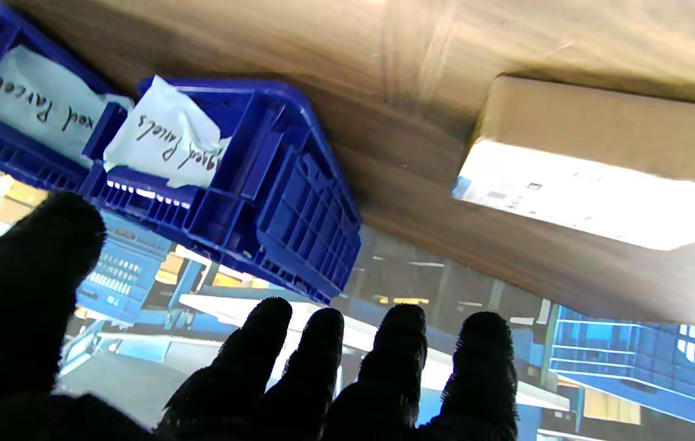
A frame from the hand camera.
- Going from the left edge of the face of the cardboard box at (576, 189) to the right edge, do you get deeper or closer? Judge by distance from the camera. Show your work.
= Normal (right, down, forward): [-0.32, 0.89, -0.33]
Result: closer
